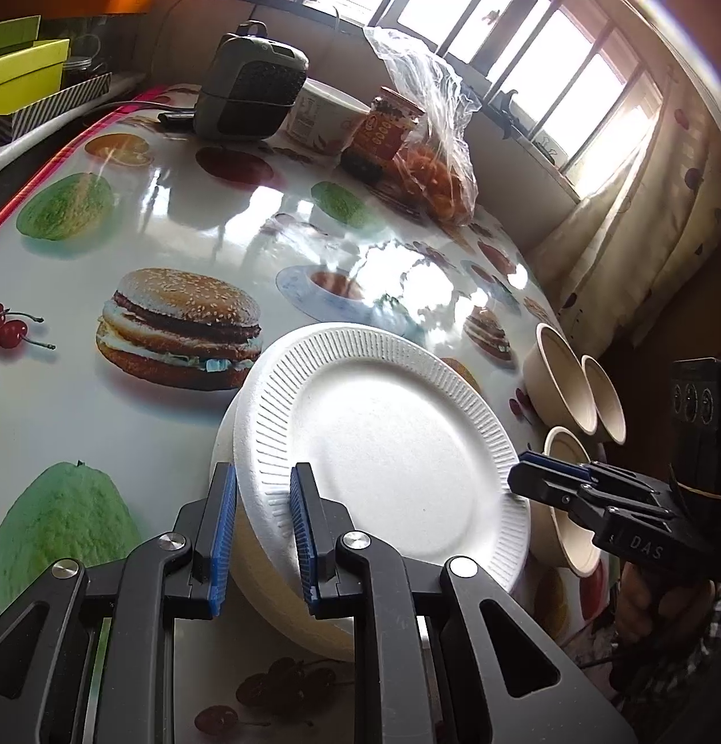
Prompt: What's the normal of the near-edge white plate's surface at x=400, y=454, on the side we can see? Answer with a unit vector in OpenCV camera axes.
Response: (0.51, -0.57, -0.65)

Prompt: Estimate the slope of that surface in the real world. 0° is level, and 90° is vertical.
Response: 5°

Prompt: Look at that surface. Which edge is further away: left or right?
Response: right

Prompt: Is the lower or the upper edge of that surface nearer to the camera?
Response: lower

